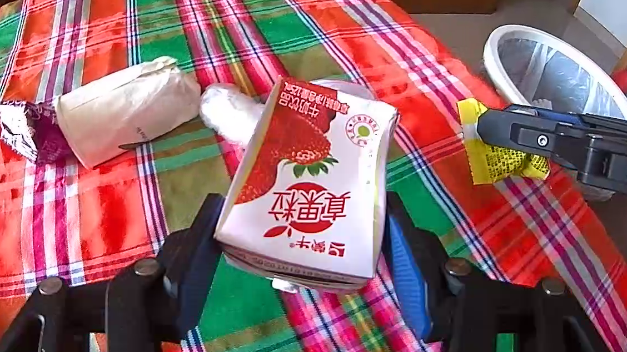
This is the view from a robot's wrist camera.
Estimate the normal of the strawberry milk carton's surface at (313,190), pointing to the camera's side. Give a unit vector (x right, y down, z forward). (0.07, -0.48, -0.88)
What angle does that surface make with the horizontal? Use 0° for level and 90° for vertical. 6 degrees
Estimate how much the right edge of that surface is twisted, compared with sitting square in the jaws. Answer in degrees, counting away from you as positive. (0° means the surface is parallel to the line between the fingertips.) 1
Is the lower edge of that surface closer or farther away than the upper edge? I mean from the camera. closer
